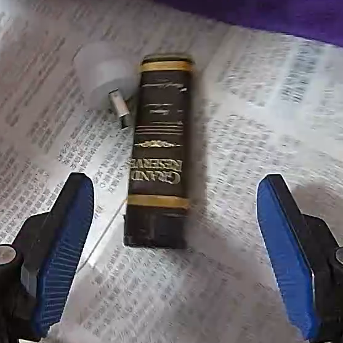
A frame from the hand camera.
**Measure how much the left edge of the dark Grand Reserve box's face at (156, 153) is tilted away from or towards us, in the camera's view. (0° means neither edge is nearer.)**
Away from us by 13°

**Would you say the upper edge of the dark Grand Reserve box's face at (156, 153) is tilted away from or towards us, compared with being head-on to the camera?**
Away from us

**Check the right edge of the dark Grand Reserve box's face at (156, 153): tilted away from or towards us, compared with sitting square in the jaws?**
Towards us

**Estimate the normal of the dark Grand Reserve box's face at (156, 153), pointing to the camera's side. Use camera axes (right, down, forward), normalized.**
[-0.18, -0.25, -0.95]

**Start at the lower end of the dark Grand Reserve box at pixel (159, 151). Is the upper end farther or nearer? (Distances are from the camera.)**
Farther

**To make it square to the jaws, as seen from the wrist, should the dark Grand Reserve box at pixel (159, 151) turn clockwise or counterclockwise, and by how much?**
Turn it counterclockwise by 2°

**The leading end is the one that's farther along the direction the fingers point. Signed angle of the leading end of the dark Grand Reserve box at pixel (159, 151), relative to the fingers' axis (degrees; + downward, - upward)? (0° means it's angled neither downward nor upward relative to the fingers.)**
-48

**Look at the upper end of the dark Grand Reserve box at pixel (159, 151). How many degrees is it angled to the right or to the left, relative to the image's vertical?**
To the right by 2°

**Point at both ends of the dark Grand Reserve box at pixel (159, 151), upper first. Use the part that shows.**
(163, 52) and (155, 249)

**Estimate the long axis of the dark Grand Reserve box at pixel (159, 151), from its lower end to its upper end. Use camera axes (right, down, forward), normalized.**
[0.03, -0.97, 0.25]

